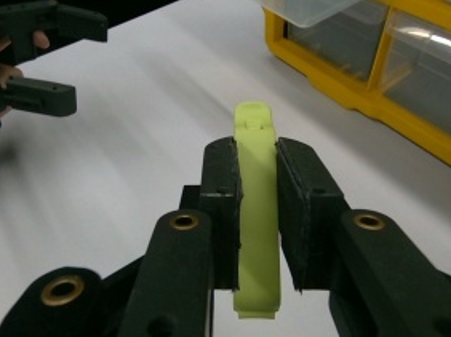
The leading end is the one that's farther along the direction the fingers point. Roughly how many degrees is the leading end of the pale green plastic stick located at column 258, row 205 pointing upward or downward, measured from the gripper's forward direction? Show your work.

Ends: upper column 255, row 102; lower column 261, row 318
Axis, lower to upper (right, down, forward): [0.01, -0.94, 0.34]
Fingers: [0.00, -0.37, 0.93]
Result: upward by 49 degrees

